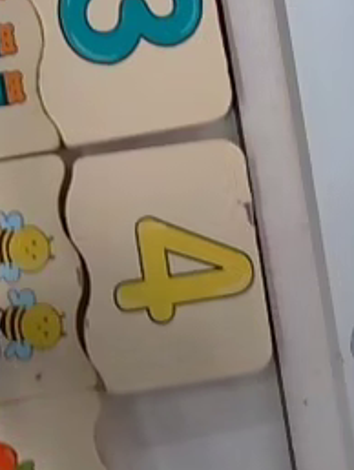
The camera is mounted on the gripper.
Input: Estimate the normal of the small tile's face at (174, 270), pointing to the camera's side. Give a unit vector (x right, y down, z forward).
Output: [0.15, -0.05, -0.99]
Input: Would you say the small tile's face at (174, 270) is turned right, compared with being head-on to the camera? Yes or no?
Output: Yes.
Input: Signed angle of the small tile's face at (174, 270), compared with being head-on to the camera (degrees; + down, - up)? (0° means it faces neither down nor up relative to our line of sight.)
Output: 0
